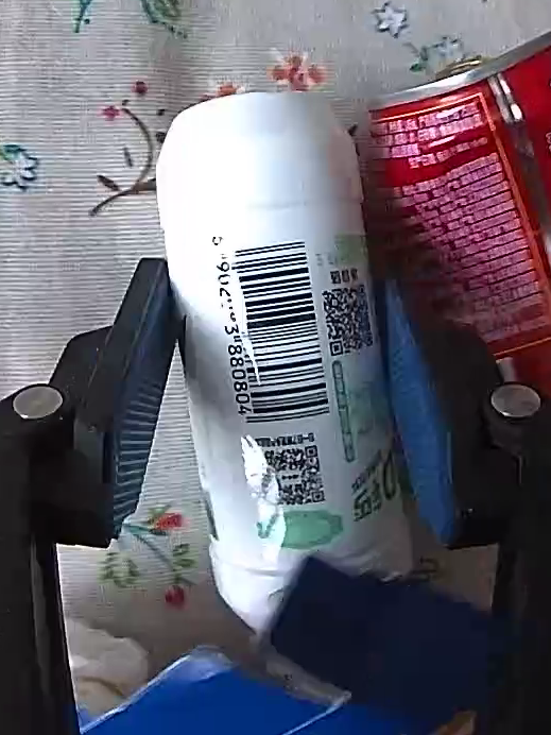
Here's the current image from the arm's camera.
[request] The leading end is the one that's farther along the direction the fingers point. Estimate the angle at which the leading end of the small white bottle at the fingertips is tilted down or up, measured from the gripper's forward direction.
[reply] up by 64 degrees
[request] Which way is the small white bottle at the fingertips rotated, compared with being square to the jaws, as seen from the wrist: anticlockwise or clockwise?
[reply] anticlockwise
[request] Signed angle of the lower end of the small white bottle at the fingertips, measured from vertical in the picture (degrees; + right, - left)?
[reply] 8
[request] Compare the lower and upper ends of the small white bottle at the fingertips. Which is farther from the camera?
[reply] the lower end
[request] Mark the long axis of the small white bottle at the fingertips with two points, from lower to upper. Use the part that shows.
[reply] (321, 622) and (244, 93)
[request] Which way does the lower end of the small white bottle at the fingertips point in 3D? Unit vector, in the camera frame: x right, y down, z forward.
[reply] (0.14, 0.97, 0.20)
